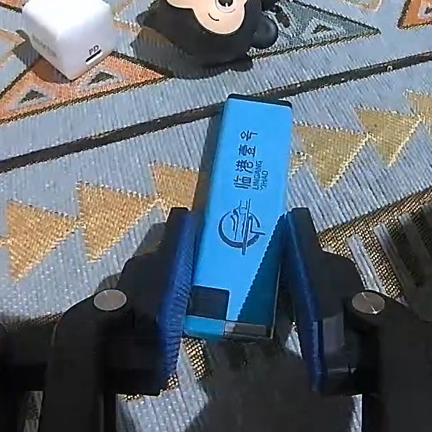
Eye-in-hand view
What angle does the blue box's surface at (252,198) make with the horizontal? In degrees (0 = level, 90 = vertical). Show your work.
Normal (right, down, forward): [0.07, -0.39, -0.92]
Up: [0.02, -0.40, -0.92]
Result: 3°
